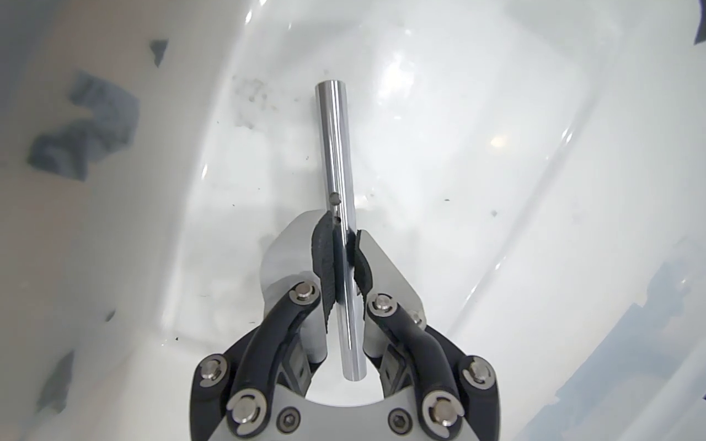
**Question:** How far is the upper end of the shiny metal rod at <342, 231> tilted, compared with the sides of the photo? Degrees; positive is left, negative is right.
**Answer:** 4

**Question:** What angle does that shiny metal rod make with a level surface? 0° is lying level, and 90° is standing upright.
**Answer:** 5°

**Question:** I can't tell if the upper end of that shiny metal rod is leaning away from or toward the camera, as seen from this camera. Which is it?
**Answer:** Toward the camera

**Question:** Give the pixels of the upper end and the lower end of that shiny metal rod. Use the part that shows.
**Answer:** <330, 80> and <353, 380>

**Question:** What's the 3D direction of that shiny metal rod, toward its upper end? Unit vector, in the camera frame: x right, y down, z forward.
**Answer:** [-0.07, -0.99, -0.15]

